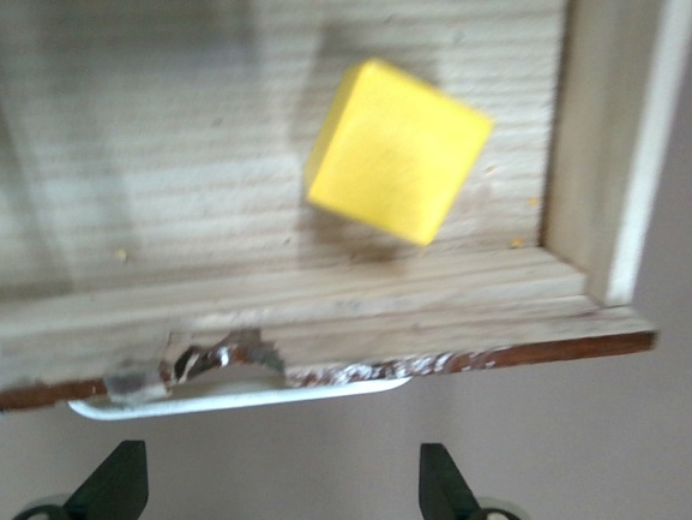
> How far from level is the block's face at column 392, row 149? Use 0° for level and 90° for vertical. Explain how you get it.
Normal (right, down, forward): [0.12, 0.30, -0.95]
Up: [0.13, 0.26, -0.96]
Result: 2 degrees
